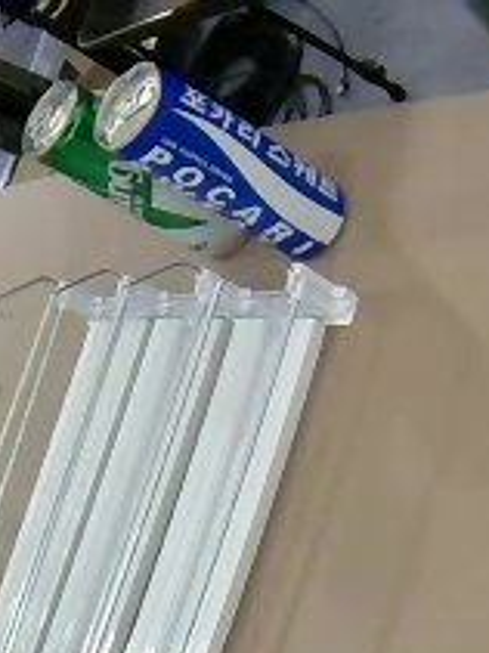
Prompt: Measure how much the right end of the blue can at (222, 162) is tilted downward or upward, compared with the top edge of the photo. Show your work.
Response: Ends: right (336, 236); left (104, 94)
Result: downward by 32°

